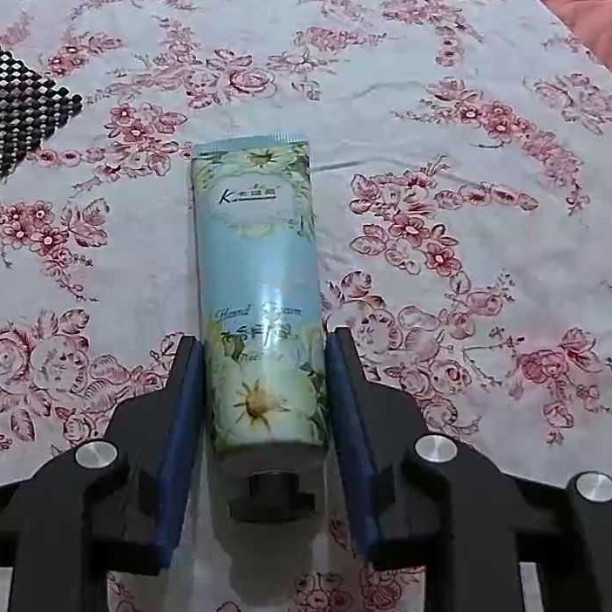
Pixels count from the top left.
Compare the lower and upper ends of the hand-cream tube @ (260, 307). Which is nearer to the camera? The lower end.
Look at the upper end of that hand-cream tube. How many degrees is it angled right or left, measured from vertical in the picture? 5° left.
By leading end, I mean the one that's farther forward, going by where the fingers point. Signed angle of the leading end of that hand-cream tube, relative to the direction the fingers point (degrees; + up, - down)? 39
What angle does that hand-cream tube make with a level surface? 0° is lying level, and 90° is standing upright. 3°.
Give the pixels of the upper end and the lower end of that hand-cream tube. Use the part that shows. (246, 136) and (275, 476)
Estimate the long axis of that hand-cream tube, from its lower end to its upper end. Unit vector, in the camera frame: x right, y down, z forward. x=-0.12, y=-0.89, z=0.45
